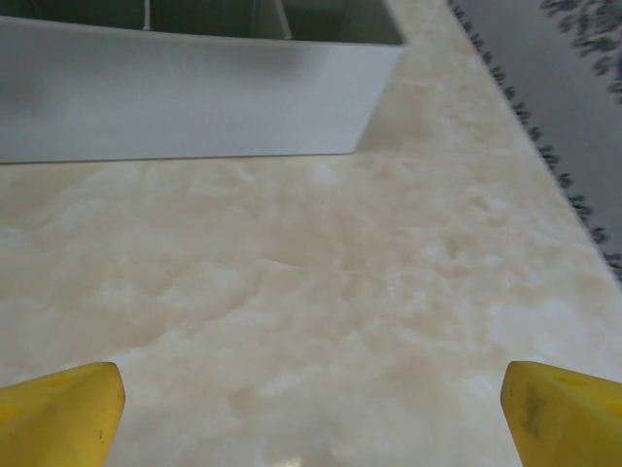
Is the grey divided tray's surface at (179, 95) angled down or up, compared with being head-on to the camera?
Down
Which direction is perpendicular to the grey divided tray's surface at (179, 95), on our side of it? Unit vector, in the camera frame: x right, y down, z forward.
[0.21, 0.86, -0.46]
